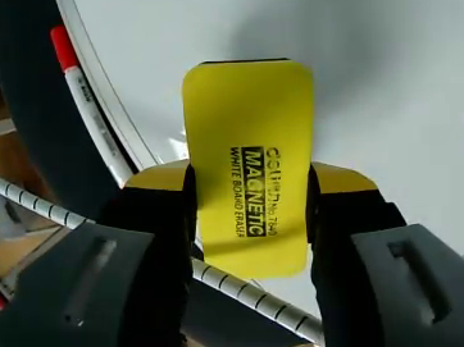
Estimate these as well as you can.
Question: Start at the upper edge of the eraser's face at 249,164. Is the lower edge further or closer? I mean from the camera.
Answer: Further.

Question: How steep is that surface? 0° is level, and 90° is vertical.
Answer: 4 degrees.

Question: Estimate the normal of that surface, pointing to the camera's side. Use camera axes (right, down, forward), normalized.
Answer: (-0.05, 0.41, -0.91)

